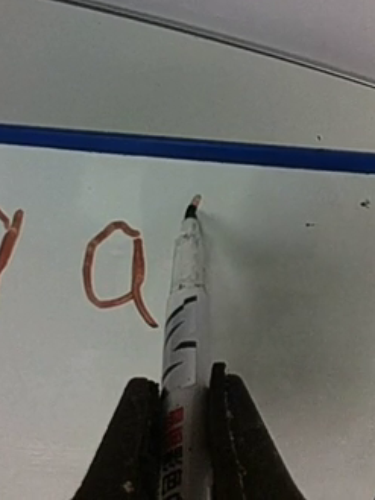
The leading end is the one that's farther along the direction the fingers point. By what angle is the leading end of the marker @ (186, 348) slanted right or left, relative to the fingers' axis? Right by 2°
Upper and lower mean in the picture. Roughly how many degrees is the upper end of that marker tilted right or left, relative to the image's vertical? Right by 2°
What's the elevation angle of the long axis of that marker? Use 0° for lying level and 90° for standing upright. 22°
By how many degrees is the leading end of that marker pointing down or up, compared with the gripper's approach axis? Down by 6°
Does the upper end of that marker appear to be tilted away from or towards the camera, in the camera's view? Away
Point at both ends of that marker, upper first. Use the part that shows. (191, 196) and (181, 499)
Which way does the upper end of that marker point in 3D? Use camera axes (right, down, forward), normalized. x=0.02, y=-0.54, z=0.84
